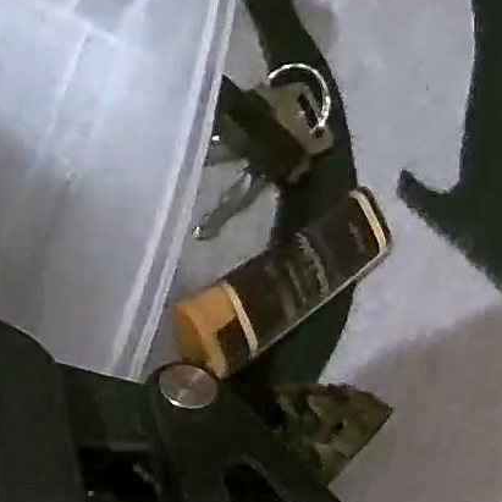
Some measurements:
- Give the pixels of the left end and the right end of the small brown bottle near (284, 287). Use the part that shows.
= (181, 359) and (380, 208)
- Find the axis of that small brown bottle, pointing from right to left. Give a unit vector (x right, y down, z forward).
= (-0.67, 0.41, -0.62)
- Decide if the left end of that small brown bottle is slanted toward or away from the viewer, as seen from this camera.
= Toward
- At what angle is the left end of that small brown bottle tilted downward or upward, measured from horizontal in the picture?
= 37 deg down
